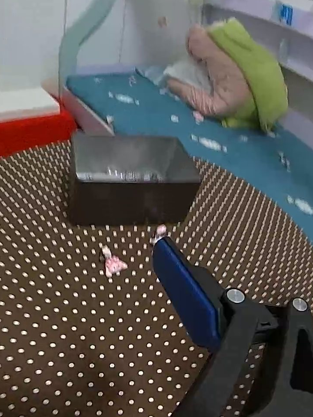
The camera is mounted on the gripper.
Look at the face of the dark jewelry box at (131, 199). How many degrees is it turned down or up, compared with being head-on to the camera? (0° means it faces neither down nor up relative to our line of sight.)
44 degrees down
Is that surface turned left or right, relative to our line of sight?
right
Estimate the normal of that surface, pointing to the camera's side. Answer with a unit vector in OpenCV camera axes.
[0.28, 0.70, -0.66]
